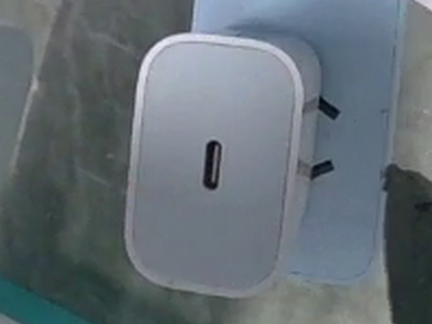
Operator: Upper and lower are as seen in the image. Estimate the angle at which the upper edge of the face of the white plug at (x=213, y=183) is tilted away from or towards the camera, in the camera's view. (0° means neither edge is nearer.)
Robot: 9 degrees towards
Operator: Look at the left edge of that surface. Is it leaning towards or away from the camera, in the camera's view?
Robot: Away
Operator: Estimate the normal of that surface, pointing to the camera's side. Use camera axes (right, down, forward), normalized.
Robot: x=-0.19, y=0.13, z=-0.97
